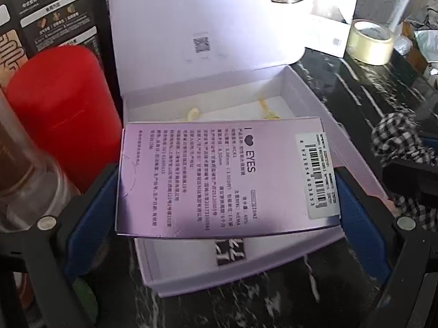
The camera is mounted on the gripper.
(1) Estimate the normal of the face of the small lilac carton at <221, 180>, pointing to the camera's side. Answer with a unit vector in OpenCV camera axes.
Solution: (-0.01, -0.28, -0.96)
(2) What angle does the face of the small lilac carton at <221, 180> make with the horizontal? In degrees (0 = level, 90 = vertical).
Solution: 18 degrees
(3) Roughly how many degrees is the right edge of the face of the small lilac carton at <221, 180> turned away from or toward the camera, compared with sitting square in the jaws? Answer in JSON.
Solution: {"direction": "toward", "degrees": 1}
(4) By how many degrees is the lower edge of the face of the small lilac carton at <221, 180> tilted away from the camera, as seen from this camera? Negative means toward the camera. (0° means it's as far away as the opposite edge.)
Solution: -13
